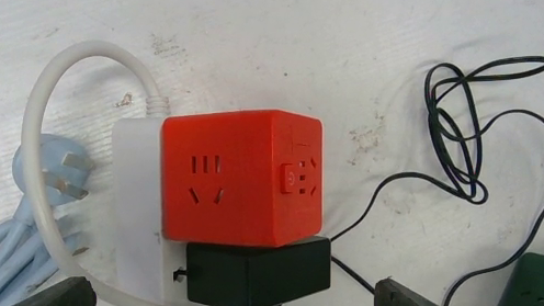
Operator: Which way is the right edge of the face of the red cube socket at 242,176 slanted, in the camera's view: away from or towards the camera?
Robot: towards
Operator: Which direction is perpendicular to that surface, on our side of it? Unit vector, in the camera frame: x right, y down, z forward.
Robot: (-0.43, -0.03, -0.90)
